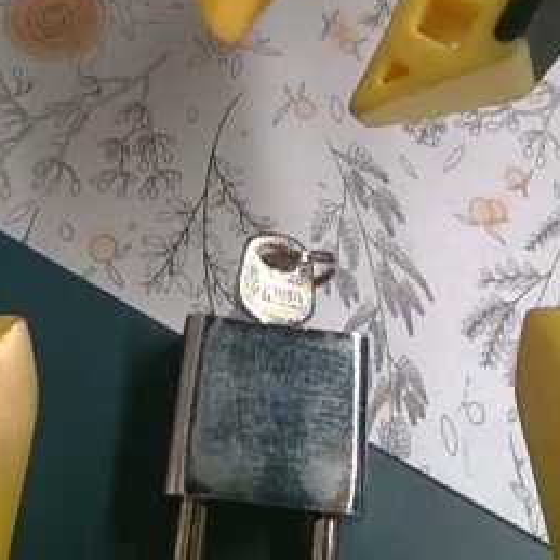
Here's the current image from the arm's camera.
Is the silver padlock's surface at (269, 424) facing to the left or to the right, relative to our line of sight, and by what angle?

right by 10°

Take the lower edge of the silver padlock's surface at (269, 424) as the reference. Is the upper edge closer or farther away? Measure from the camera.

farther away

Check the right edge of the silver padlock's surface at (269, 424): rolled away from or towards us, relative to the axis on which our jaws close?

away

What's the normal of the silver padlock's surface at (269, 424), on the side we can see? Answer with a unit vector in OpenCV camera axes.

(0.18, -0.29, -0.94)

